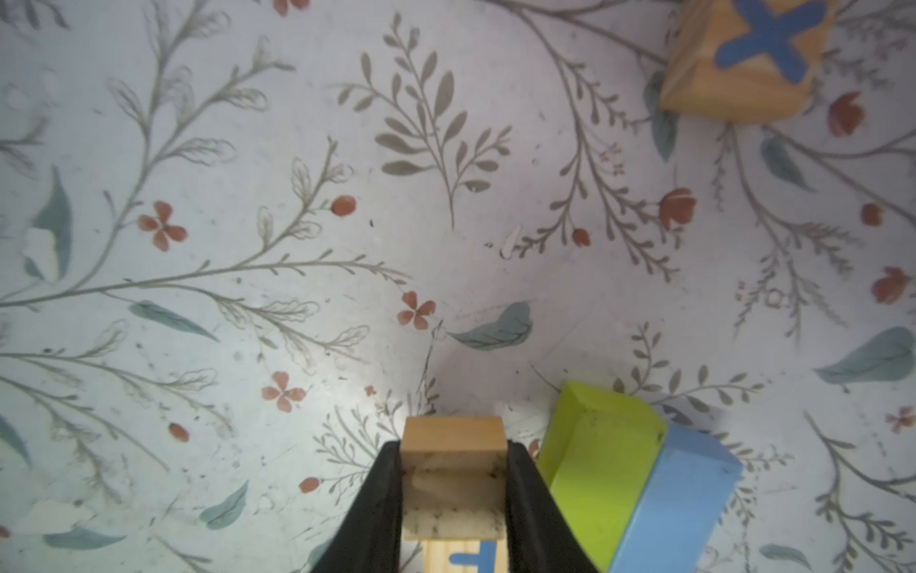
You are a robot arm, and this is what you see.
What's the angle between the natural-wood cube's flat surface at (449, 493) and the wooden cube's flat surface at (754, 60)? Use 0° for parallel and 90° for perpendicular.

3 deg.

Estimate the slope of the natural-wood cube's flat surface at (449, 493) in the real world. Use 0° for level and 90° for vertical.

1 deg.

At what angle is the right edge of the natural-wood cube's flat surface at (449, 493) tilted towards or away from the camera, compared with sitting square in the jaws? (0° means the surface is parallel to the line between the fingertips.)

0 deg.

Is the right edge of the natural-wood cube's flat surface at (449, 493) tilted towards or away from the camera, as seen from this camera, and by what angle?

0 deg.

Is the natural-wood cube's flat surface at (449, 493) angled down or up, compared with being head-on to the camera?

Down.

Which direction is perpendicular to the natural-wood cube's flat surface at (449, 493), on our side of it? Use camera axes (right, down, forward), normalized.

x=0.02, y=0.21, z=-0.98

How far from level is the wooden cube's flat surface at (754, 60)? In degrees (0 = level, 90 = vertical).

2 deg.

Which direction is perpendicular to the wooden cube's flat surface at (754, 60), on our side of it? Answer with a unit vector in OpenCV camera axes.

x=0.03, y=0.25, z=-0.97

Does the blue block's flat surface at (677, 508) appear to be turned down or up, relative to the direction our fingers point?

Up.

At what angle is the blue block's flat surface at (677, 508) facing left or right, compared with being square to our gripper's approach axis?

3 deg left.

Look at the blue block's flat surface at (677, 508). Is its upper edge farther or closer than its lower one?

Closer.

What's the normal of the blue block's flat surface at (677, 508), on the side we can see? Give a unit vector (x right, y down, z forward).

x=-0.04, y=0.22, z=-0.97

